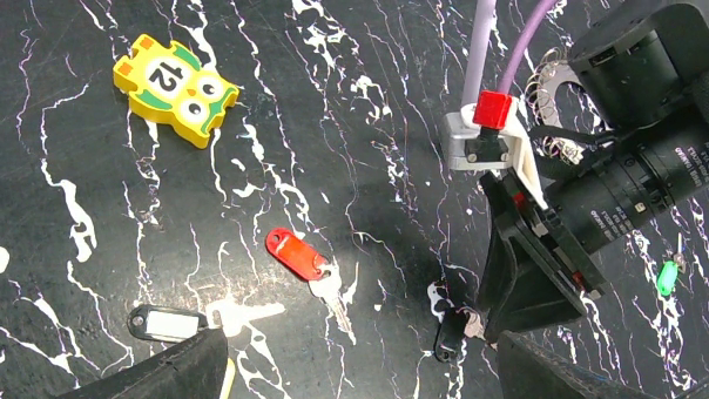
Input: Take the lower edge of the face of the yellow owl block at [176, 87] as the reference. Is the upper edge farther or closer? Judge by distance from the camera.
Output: Farther.
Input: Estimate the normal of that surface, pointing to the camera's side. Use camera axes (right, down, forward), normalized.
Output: [0.42, -0.32, -0.85]
